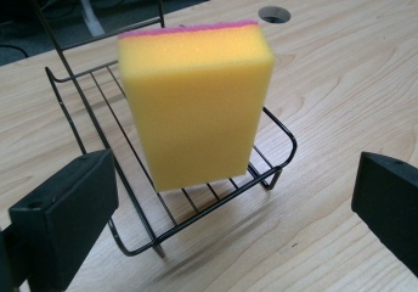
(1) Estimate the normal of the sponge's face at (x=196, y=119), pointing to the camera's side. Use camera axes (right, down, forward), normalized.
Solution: (0.23, 0.78, -0.58)
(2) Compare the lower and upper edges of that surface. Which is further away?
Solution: lower
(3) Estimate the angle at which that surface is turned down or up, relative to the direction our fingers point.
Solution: 36° down
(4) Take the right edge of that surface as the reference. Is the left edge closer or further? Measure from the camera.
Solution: closer
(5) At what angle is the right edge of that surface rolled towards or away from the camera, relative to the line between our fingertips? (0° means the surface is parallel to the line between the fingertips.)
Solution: 13° away
